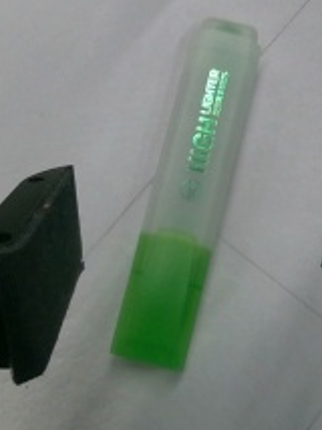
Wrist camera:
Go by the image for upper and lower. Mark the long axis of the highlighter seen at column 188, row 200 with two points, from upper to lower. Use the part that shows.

column 234, row 22 and column 146, row 365

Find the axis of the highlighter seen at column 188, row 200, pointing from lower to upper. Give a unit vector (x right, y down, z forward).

[0.25, -0.95, 0.20]

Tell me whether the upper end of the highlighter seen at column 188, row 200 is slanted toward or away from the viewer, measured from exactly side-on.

Away from the viewer.

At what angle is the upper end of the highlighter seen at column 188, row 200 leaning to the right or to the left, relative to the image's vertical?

14 deg to the right.

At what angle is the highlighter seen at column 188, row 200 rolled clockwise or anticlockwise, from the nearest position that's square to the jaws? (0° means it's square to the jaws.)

16 deg clockwise.

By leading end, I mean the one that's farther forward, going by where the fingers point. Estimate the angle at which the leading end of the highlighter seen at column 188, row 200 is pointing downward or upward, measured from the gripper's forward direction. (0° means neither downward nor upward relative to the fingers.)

63 deg upward.

